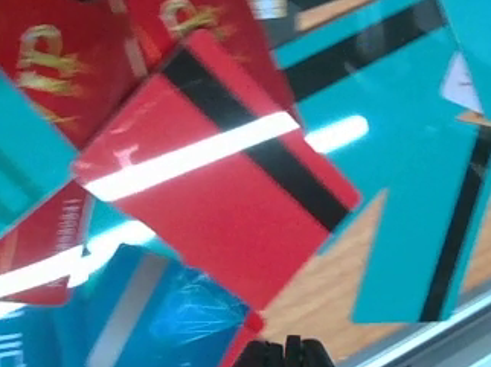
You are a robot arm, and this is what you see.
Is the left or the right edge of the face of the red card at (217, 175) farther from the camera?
Right
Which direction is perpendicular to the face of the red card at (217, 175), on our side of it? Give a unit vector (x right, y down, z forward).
(0.40, 0.34, -0.85)
